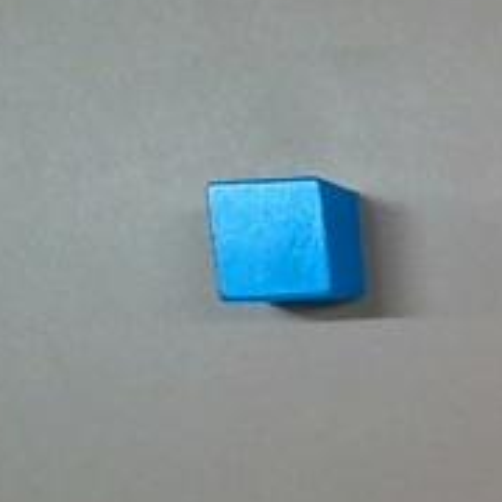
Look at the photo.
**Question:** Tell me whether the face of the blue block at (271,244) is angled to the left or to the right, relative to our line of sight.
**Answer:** Left.

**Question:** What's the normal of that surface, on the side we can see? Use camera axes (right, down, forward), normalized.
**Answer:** [-0.34, 0.02, -0.94]

